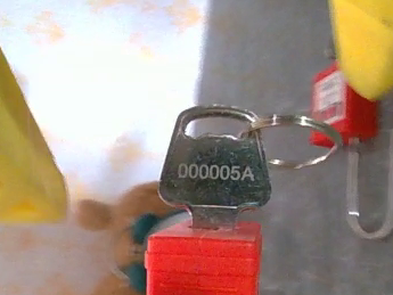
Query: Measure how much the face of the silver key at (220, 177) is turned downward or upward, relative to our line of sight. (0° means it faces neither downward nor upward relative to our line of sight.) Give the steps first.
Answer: Normal (right, down, forward): (-0.06, -0.19, -0.98)
Result: Up by 7 degrees
